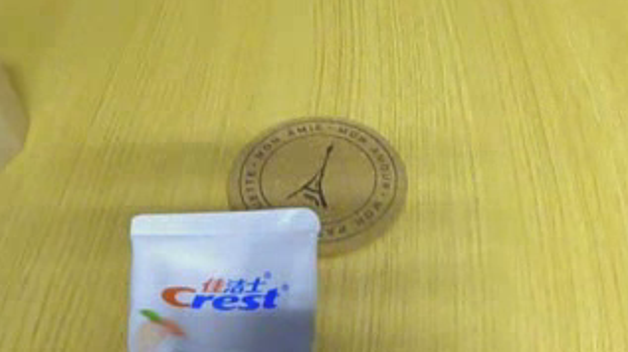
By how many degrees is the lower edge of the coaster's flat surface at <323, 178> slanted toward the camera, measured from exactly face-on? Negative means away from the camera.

37

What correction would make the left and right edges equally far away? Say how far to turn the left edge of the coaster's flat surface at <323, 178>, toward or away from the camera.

turn it toward the camera by 1°

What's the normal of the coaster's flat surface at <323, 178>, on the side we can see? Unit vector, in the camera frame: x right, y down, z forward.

x=-0.02, y=-0.61, z=-0.79

